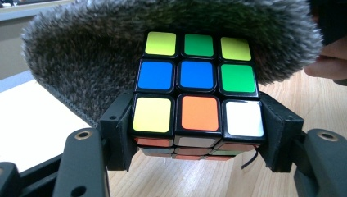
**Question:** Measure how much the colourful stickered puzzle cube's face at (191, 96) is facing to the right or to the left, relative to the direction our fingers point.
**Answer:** Right by 1°

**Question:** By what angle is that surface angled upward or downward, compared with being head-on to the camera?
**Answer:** Up by 24°

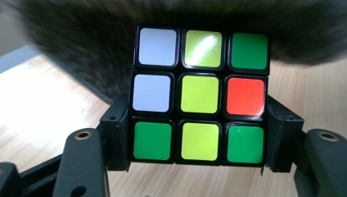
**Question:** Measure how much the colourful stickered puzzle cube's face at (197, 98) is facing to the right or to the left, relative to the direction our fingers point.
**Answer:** Left by 1°

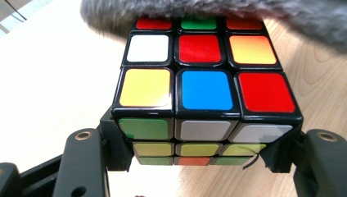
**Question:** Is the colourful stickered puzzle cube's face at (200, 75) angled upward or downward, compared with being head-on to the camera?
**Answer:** Up

